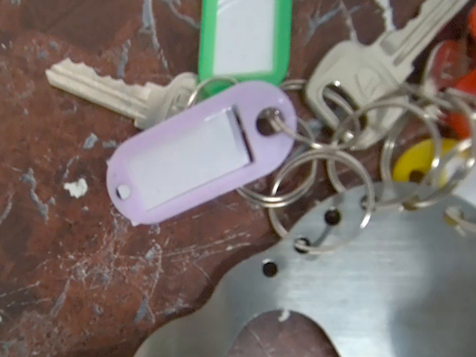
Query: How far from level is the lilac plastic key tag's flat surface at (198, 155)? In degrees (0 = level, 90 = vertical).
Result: 8°
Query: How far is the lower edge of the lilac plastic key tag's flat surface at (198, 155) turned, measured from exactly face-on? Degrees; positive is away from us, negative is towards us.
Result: -6
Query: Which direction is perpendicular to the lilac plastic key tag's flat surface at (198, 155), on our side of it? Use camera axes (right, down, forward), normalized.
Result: (0.22, -0.05, -0.98)
